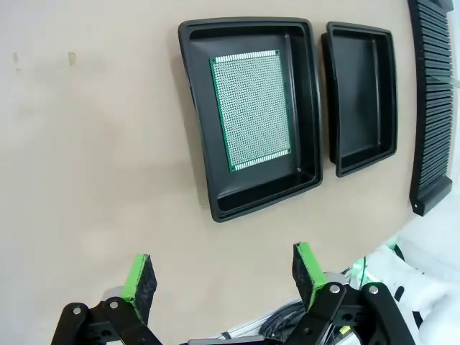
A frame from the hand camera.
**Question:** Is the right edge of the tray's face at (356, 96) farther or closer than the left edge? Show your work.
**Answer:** Normal (right, down, forward): (0.37, 0.28, -0.89)
Result: Farther.

